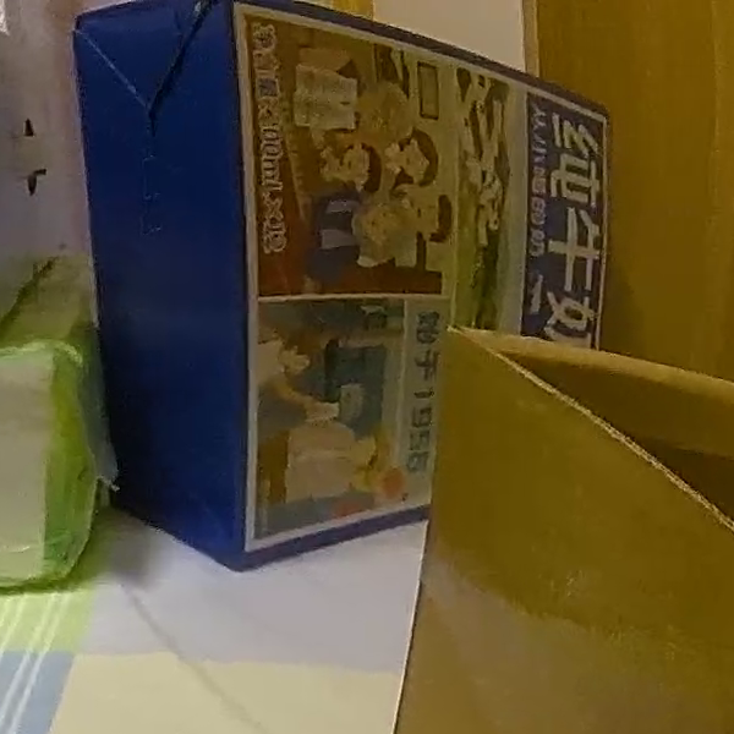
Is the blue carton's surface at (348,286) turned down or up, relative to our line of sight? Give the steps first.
Normal (right, down, forward): [0.74, 0.19, -0.64]
Result: down

